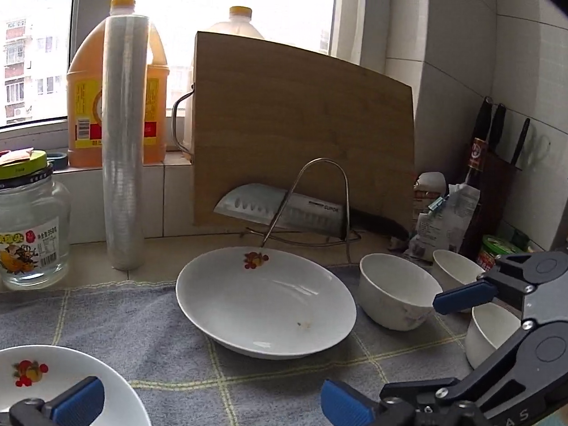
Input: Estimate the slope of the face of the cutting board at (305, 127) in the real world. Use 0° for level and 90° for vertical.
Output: 71 degrees
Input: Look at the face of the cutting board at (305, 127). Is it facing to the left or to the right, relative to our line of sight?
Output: right
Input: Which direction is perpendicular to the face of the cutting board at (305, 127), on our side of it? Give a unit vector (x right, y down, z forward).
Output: (0.44, 0.05, -0.90)
